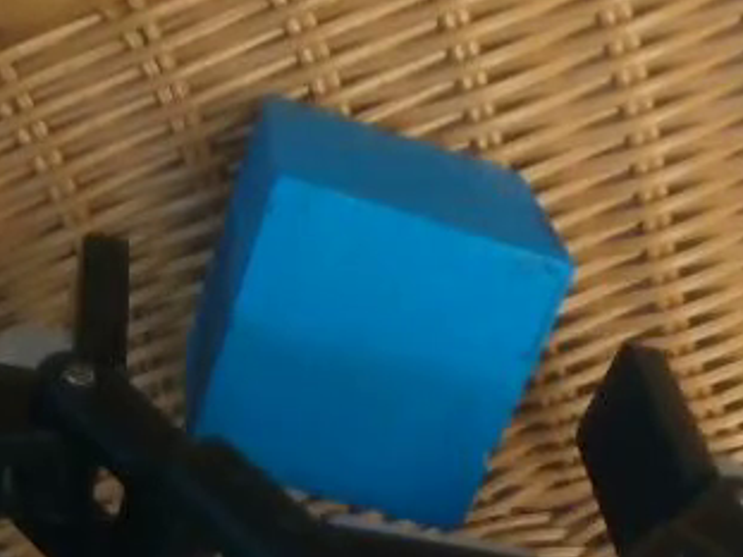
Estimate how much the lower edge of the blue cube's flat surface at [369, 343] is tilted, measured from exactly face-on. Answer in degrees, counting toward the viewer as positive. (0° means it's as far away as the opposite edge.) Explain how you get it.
Normal (right, down, forward): x=0.07, y=0.33, z=-0.94
Result: -22
